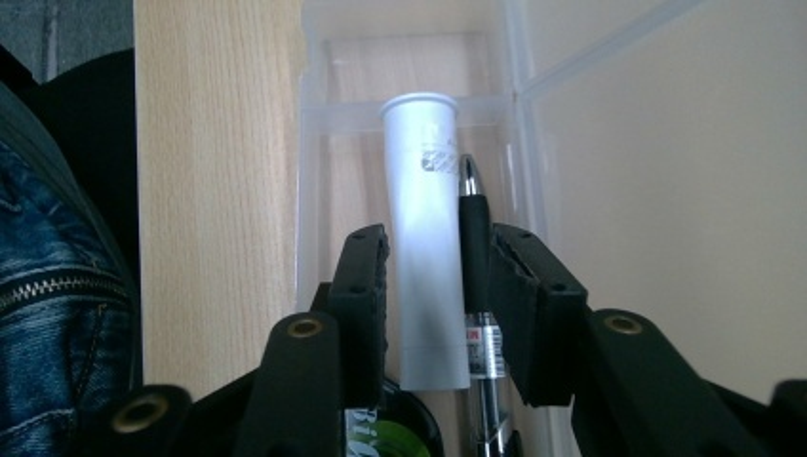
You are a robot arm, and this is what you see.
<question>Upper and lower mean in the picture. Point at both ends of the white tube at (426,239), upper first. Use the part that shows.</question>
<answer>(418,93) and (434,388)</answer>
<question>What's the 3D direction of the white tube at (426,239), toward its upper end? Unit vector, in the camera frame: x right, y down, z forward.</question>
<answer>[-0.05, -0.99, 0.15]</answer>
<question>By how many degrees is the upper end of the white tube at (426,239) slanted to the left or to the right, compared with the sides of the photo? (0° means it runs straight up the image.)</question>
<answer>3° to the left</answer>
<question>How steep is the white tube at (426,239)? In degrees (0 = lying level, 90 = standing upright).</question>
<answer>4°</answer>
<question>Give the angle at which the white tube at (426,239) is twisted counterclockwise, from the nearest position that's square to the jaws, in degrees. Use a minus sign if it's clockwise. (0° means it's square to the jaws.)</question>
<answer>3</answer>
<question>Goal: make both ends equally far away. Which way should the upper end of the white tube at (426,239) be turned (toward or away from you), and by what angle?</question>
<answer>turn it 8° toward me</answer>
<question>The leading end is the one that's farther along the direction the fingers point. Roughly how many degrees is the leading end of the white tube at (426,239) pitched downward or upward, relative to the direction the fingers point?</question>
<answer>64° upward</answer>
